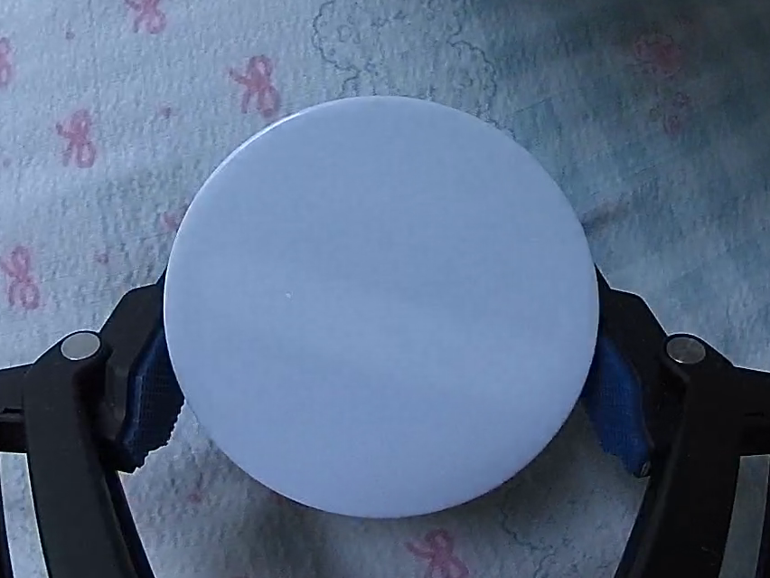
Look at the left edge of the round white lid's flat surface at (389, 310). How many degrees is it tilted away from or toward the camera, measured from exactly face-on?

4° toward

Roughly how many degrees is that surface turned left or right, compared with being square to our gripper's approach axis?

3° right

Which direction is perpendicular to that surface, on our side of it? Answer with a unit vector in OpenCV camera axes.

x=0.06, y=-0.02, z=-1.00

